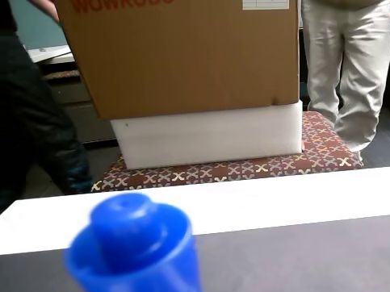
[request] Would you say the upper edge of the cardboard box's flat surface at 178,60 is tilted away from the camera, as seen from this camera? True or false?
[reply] false
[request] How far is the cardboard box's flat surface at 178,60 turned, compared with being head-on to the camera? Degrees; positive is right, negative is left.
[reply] -12
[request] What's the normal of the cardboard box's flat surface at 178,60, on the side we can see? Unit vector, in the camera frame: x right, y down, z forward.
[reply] [-0.15, 0.41, -0.90]
